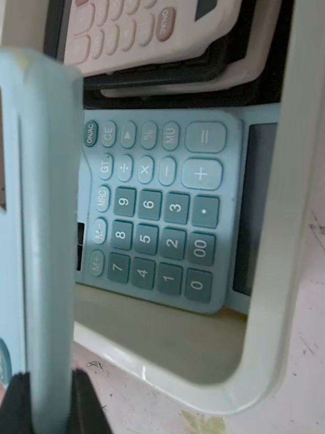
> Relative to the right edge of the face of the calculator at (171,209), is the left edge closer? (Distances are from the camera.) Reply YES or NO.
NO
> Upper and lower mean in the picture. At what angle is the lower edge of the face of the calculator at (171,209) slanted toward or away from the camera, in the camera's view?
away by 1°
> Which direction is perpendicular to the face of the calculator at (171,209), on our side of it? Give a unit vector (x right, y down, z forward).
[-0.20, 0.04, -0.98]
